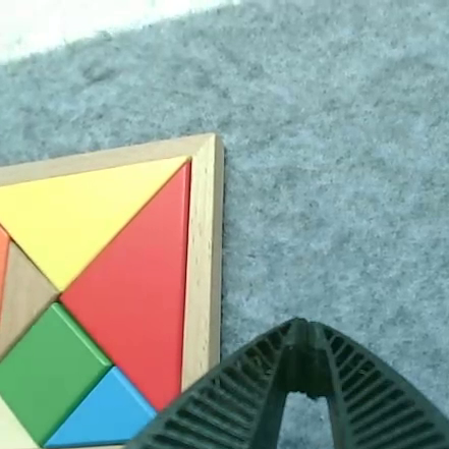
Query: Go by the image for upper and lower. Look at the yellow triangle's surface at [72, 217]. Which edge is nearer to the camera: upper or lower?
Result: lower
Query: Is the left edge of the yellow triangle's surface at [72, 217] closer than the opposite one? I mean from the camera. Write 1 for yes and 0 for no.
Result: 0
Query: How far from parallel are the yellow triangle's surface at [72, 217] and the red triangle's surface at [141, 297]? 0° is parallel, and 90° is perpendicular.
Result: 1 deg
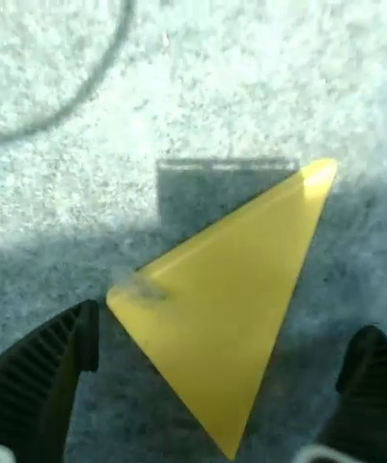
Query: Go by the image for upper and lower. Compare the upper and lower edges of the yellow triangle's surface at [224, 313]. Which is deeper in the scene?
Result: lower
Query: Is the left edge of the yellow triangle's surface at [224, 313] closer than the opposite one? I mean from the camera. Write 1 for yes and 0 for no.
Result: 1
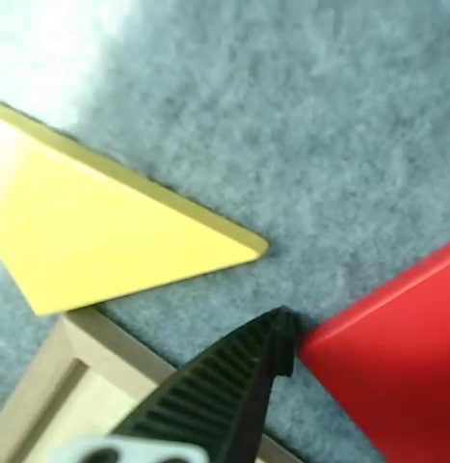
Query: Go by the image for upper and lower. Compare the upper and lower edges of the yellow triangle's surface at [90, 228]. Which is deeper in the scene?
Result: lower
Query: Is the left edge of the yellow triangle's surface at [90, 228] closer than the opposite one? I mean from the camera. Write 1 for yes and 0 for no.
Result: 0
